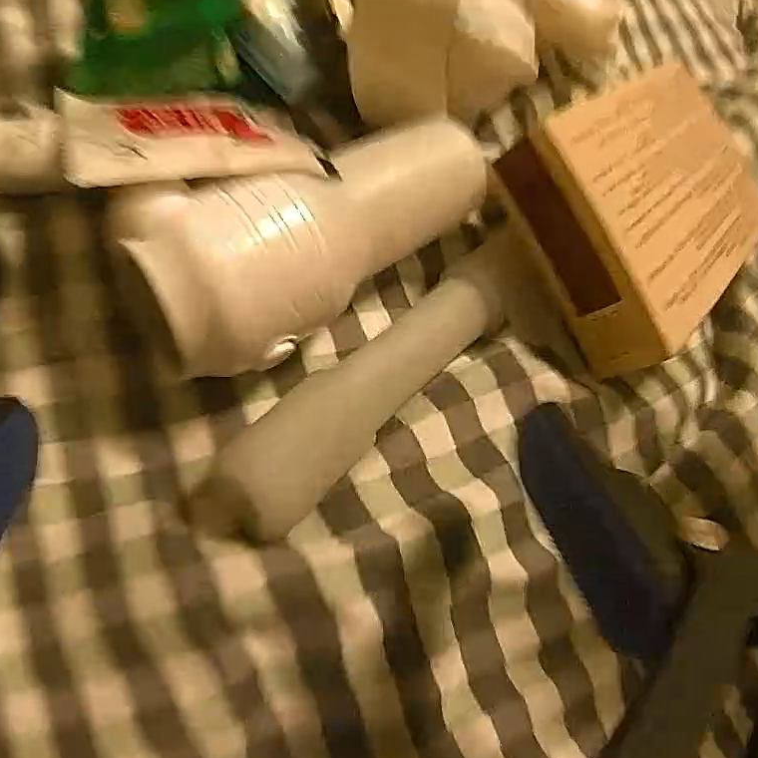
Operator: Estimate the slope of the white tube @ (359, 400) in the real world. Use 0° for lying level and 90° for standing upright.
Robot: 5°.
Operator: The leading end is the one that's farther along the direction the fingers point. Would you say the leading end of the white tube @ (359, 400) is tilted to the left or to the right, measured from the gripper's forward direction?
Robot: Right.
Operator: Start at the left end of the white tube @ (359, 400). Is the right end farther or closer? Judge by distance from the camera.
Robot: Farther.
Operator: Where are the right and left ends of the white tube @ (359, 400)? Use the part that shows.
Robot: (507, 259) and (202, 530)
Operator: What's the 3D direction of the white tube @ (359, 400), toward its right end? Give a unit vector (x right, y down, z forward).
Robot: x=0.64, y=-0.58, z=0.49
